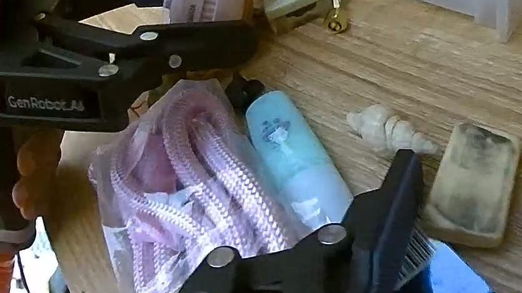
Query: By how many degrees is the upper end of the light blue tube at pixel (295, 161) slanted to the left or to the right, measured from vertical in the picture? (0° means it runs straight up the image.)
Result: 29° left
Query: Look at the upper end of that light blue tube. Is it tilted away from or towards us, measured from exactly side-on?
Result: away
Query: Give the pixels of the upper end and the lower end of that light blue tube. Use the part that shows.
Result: (261, 94) and (334, 225)
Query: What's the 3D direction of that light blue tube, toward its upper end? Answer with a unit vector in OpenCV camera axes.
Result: (-0.32, -0.67, 0.67)
